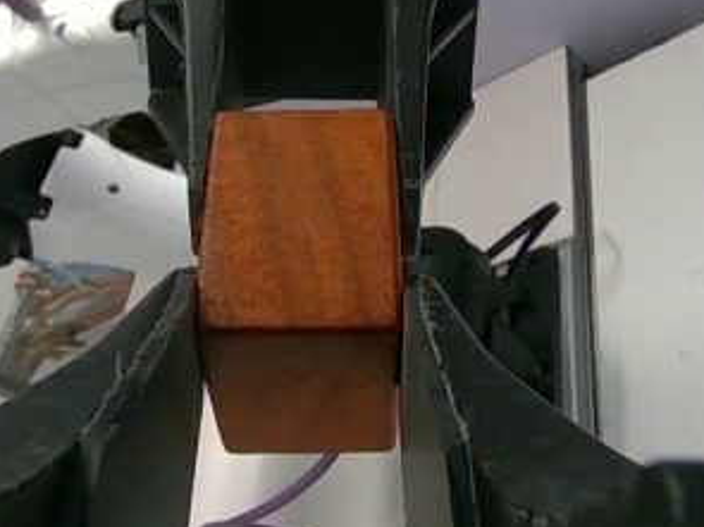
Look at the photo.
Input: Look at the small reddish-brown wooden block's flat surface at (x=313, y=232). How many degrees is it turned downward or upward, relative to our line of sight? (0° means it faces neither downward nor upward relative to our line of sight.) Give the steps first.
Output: Normal (right, down, forward): x=0.04, y=-0.51, z=-0.86
Result: up by 32°
